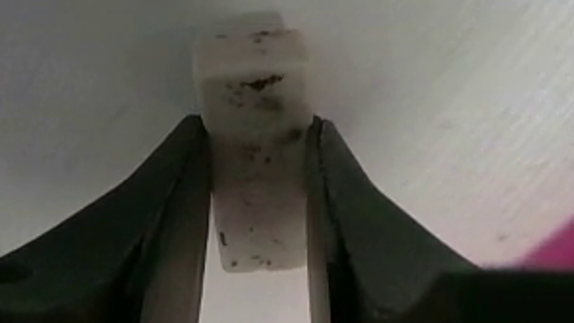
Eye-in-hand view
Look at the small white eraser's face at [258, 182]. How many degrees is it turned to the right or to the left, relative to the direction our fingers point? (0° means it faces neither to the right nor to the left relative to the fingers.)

10 degrees right

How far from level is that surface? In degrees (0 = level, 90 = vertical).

0 degrees

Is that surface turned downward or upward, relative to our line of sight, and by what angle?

37 degrees down

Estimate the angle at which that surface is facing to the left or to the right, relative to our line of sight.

8 degrees right

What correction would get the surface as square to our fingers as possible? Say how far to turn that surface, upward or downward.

turn it 23 degrees down

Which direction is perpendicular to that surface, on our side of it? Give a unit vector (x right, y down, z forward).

x=0.14, y=0.58, z=-0.80

